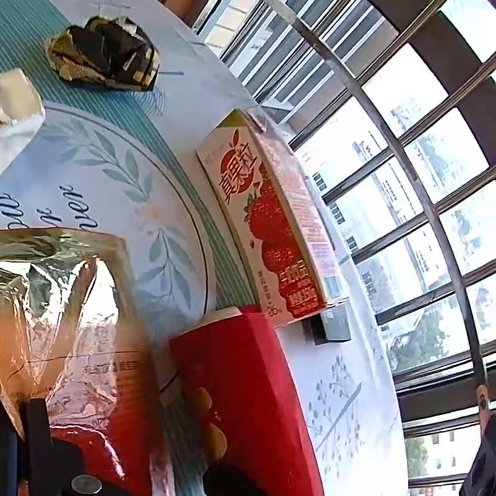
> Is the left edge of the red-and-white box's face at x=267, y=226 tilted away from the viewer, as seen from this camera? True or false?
true
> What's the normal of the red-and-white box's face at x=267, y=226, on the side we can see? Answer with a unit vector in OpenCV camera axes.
x=-0.59, y=-0.02, z=-0.81
